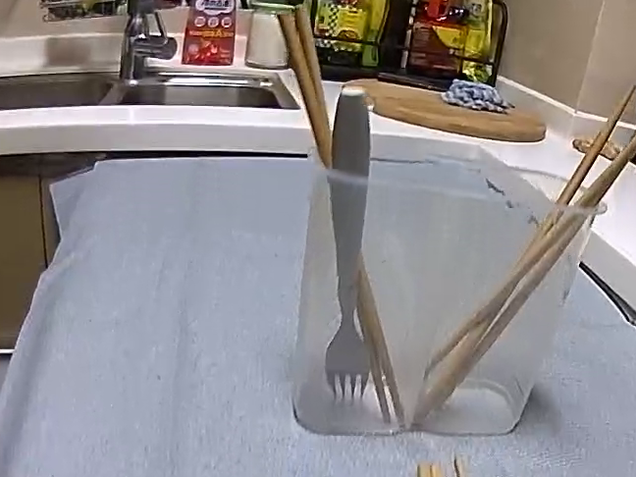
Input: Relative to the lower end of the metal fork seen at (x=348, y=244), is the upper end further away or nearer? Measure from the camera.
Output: Nearer
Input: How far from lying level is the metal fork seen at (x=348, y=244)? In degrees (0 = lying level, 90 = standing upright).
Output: 81°
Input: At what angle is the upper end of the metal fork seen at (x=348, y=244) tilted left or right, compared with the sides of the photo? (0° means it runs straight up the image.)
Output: Right by 1°
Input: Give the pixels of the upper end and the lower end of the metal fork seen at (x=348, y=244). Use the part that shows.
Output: (x=351, y=87) and (x=347, y=400)
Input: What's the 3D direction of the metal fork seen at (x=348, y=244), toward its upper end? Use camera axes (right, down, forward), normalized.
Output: x=-0.02, y=-0.88, z=-0.48
